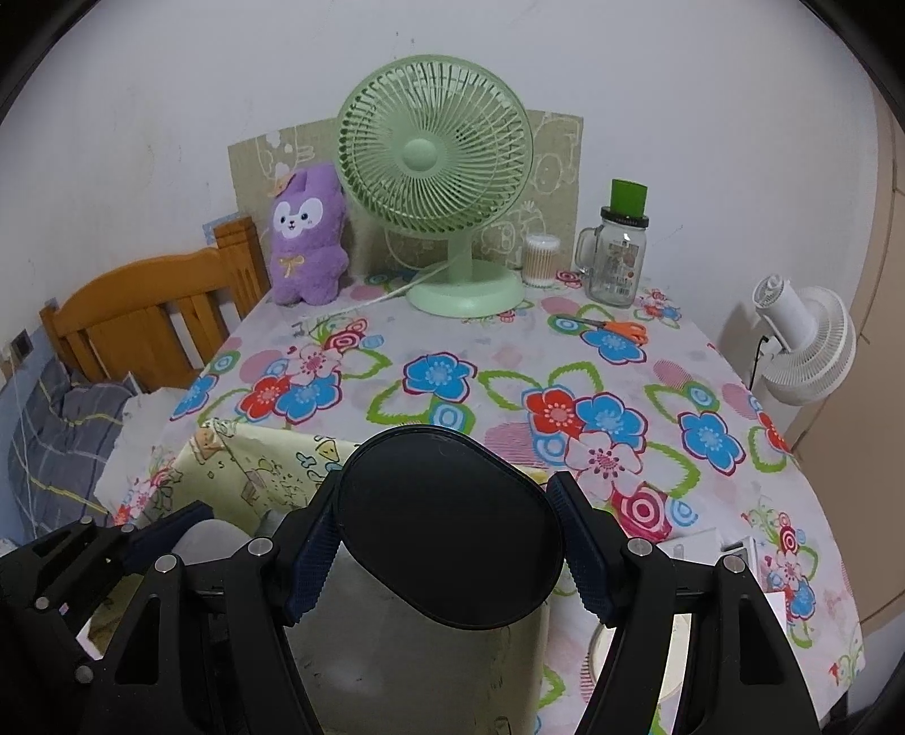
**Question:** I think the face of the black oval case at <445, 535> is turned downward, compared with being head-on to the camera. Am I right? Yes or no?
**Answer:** no

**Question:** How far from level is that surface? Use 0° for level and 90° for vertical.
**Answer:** 15°

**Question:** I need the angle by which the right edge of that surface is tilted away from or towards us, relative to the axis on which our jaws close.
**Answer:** 2° away from us

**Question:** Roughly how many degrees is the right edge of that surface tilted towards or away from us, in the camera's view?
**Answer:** 2° away from us

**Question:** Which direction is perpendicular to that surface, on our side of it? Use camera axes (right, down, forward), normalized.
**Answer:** x=0.06, y=-0.61, z=-0.79

